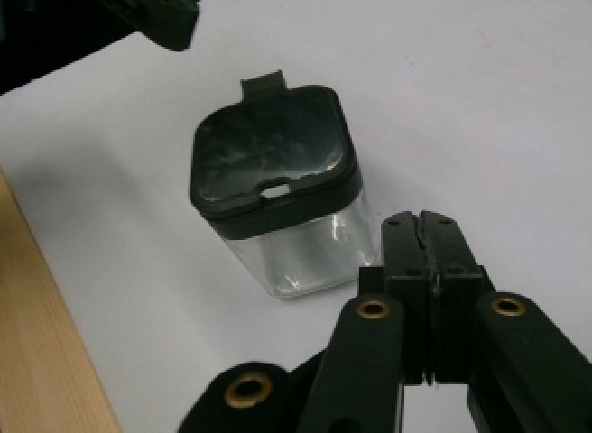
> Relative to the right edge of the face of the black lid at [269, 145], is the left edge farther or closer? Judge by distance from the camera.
farther
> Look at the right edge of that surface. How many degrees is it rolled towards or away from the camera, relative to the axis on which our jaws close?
towards the camera by 7°
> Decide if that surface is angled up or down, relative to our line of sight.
up
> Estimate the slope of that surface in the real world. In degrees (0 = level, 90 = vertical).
2°
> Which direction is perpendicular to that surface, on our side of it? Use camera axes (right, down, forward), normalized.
x=-0.29, y=-0.56, z=-0.78
